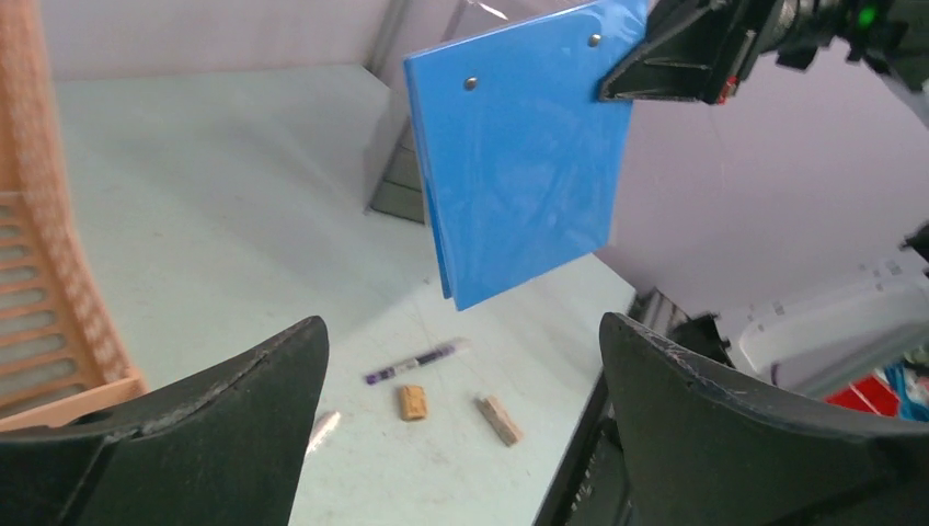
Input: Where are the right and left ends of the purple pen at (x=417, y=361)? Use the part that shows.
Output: (x=467, y=341) and (x=366, y=382)
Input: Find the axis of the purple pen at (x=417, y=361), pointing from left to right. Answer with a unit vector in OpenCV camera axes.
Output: (0.65, -0.14, 0.74)
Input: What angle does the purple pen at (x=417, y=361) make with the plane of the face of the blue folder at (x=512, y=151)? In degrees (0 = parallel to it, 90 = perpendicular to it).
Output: 21 deg
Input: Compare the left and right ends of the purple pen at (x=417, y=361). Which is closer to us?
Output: the left end
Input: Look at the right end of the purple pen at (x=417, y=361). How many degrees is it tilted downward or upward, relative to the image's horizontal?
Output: 22 deg upward
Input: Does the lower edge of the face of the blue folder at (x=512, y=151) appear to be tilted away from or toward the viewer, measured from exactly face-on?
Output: away from the viewer
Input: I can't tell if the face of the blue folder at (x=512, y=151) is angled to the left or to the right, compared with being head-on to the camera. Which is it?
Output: to the right
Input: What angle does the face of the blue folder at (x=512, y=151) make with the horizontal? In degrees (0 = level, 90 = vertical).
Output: 79 deg
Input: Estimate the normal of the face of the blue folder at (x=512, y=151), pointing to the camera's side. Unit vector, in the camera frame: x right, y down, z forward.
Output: (0.38, 0.61, -0.70)
